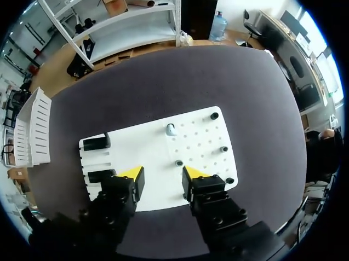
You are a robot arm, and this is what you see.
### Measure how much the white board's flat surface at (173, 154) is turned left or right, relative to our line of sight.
1° right.

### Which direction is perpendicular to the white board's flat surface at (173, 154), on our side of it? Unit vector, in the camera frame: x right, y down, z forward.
(0.02, -0.18, -0.98)

